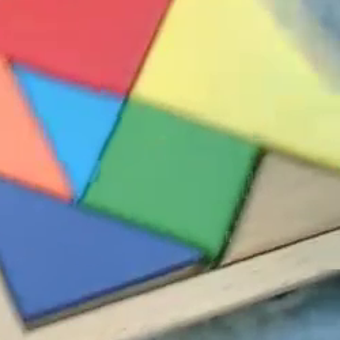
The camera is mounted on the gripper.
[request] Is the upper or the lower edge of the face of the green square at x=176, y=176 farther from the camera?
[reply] Upper.
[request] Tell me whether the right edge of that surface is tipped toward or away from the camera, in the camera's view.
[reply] Away.
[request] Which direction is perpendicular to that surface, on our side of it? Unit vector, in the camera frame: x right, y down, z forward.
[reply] (0.30, -0.50, -0.81)
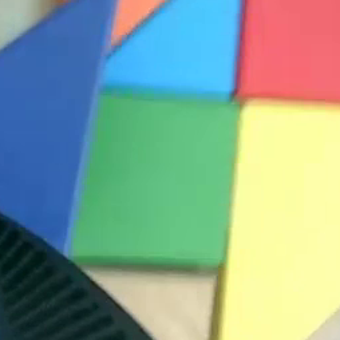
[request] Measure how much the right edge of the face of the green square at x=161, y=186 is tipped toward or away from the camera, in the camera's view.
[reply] Away by 20°.
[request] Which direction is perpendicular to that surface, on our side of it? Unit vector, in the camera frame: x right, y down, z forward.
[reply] (0.34, 0.18, -0.92)
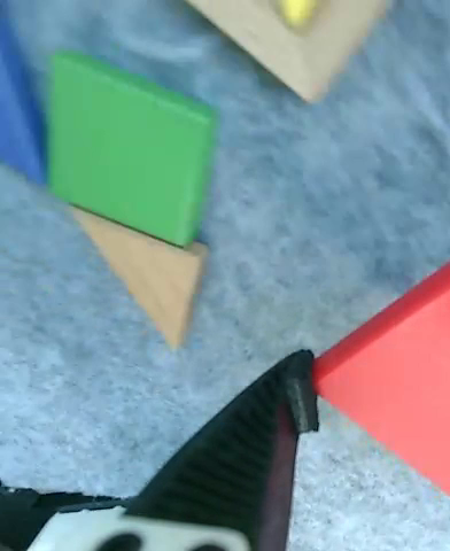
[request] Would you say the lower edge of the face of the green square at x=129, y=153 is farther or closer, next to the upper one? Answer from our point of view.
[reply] Farther.
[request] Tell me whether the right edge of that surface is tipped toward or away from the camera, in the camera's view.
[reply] Toward.
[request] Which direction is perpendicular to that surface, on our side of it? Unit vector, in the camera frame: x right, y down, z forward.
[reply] (-0.34, 0.49, -0.80)
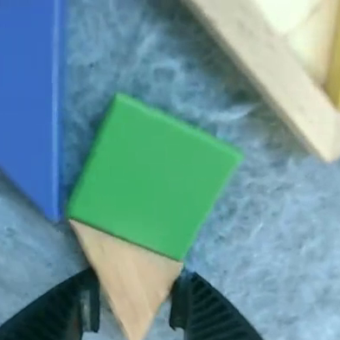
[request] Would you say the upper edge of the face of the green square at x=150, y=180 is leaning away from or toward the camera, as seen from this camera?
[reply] Toward.
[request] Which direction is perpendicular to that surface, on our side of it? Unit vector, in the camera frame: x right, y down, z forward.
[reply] (0.09, 0.25, -0.96)
